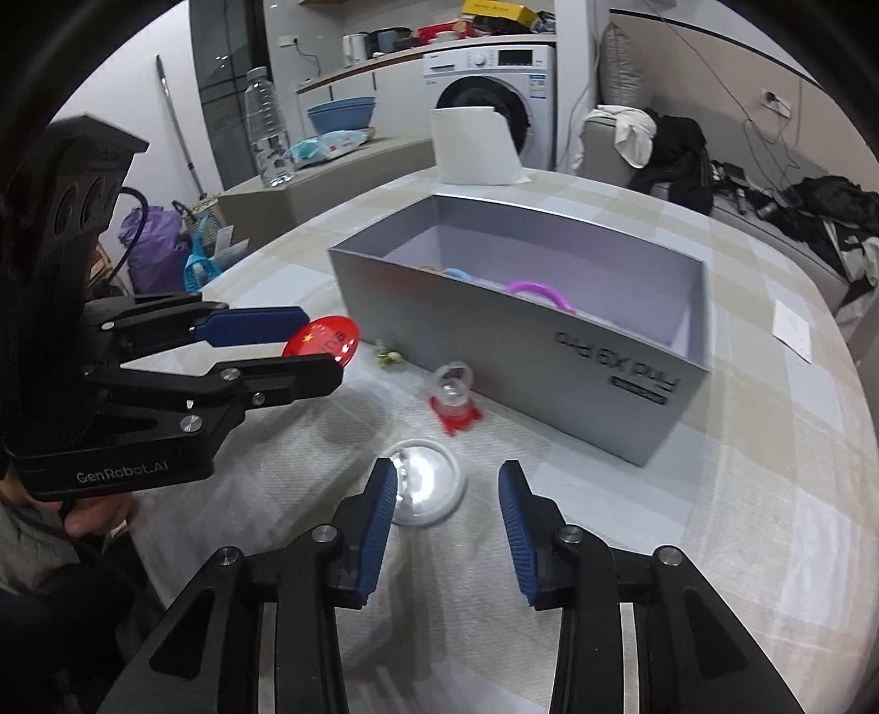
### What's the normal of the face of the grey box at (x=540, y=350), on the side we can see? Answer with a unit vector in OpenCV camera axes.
x=-0.58, y=0.60, z=-0.56

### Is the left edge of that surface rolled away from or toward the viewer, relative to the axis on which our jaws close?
away

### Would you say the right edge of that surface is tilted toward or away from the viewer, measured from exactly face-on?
toward

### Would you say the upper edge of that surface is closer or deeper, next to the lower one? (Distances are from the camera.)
closer

